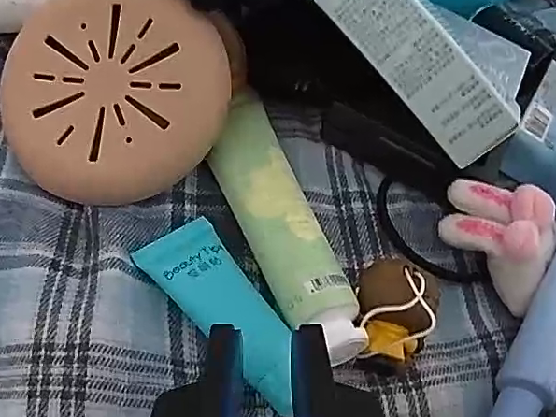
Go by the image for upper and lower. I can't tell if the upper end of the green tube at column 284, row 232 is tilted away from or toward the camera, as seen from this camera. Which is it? Away
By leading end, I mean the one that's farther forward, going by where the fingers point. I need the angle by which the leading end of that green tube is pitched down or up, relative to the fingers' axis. Up by 34 deg
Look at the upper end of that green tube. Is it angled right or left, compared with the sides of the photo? Left
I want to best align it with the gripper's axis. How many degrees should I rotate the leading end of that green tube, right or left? Turn it right by 24 deg
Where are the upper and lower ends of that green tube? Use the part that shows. column 221, row 103 and column 347, row 361
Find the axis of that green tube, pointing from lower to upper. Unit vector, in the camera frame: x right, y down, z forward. (-0.37, -0.73, 0.57)
